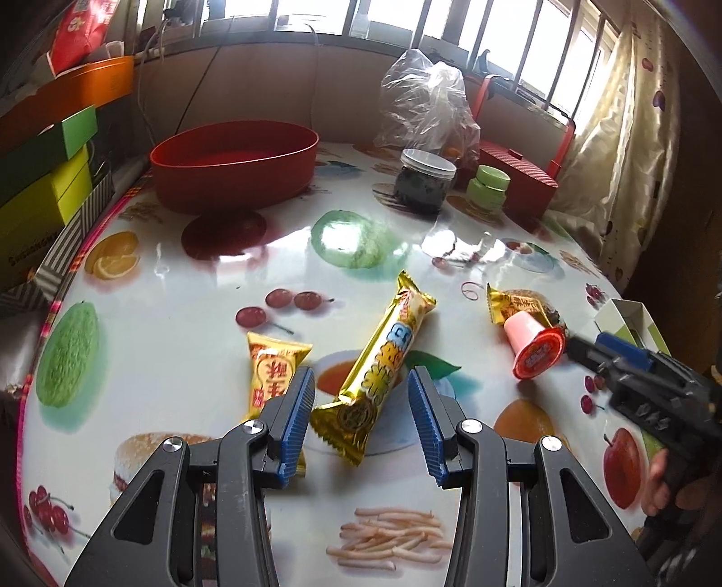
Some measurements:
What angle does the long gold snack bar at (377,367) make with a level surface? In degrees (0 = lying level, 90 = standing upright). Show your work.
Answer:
Ends: upper (421,279); lower (329,452)
Axis, lower to upper (right, down, forward): x=0.43, y=-0.58, z=0.70
Up: x=0.19, y=-0.67, z=-0.71
Result: 1°
